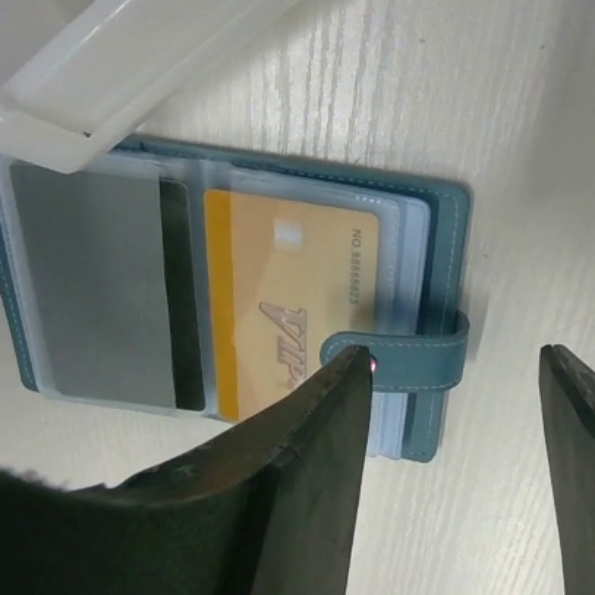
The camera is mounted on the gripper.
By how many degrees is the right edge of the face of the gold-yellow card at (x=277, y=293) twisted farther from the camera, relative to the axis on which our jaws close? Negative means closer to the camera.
-5
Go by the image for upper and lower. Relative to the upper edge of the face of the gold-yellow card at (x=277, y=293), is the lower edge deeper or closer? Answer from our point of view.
deeper
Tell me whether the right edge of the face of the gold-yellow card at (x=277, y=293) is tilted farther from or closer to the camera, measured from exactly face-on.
closer to the camera
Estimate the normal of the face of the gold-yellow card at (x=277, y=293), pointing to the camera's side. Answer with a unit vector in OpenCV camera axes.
[-0.31, 0.44, -0.84]
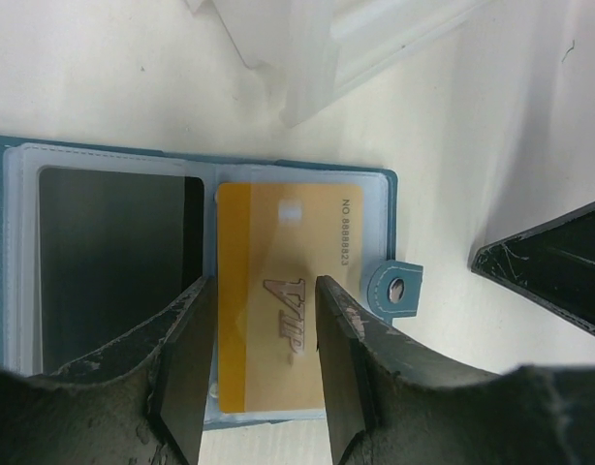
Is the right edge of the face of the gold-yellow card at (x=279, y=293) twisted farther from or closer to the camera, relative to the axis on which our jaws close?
farther from the camera
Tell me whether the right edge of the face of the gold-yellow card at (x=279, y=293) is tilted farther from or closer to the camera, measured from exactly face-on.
farther from the camera
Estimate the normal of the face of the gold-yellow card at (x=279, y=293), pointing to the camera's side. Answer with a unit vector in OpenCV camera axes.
[0.41, 0.04, -0.91]
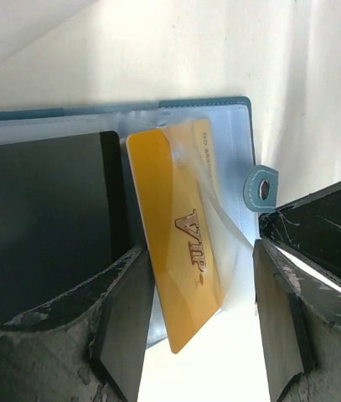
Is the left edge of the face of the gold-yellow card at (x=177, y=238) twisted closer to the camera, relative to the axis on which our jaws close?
yes
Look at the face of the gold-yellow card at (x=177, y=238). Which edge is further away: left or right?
the right edge
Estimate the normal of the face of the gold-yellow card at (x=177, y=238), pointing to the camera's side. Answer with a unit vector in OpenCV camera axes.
[0.73, 0.02, -0.68]
